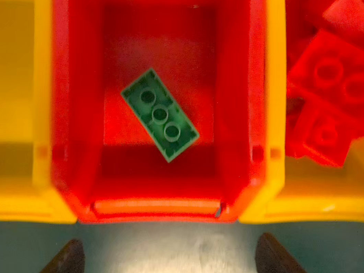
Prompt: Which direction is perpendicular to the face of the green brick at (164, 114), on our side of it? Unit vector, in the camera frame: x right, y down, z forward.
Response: [0.08, 0.10, -0.99]

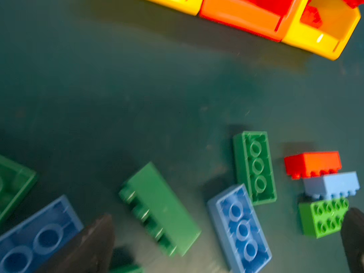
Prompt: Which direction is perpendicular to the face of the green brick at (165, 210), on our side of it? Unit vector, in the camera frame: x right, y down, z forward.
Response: [0.37, -0.22, -0.90]

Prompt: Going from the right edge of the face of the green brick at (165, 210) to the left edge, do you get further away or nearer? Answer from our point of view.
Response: nearer

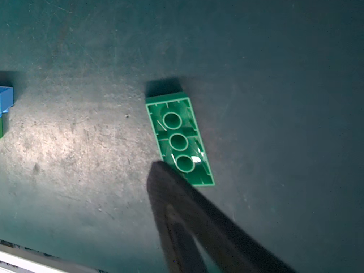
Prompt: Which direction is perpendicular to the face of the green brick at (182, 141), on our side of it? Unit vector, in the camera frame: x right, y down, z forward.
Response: [0.11, 0.29, -0.95]

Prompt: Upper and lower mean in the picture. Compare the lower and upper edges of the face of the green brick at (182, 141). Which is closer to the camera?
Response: upper

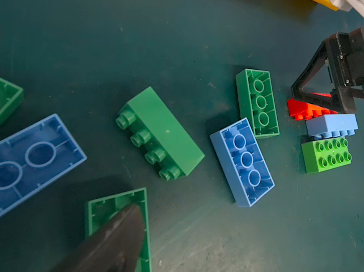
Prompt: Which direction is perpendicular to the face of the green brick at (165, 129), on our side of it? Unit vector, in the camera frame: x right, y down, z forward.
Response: [0.39, -0.18, -0.91]

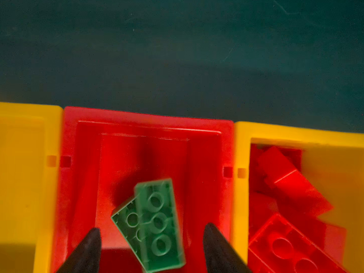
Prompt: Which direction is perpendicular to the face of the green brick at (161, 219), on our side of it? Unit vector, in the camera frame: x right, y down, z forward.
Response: [0.27, -0.19, -0.94]

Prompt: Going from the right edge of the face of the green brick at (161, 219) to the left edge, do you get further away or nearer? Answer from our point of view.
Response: nearer

